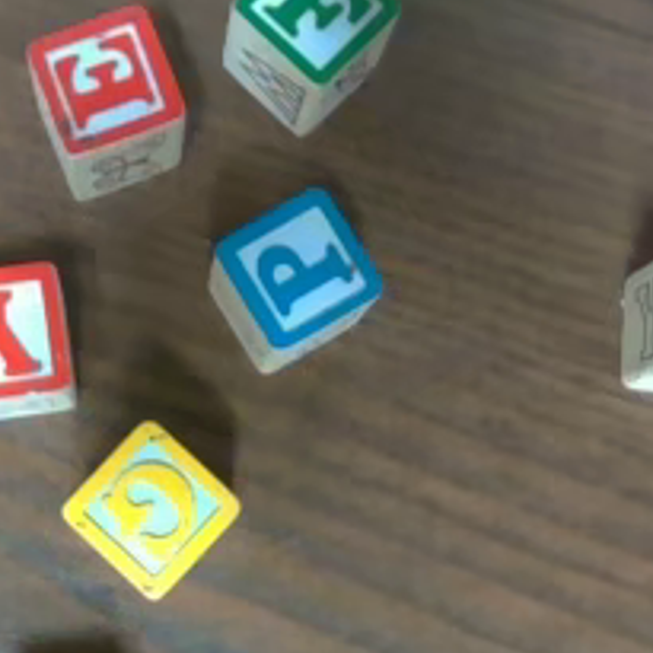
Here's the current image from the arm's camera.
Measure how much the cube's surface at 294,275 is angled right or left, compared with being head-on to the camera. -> 8 degrees right.
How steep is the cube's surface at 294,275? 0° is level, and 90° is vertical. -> 1 degree.
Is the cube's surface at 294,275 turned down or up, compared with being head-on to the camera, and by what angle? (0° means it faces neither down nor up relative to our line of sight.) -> 15 degrees up.
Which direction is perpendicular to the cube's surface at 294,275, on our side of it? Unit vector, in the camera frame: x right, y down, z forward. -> [0.17, -0.21, -0.96]
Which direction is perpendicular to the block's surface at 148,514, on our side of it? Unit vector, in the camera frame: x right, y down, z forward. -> [0.19, -0.21, -0.96]
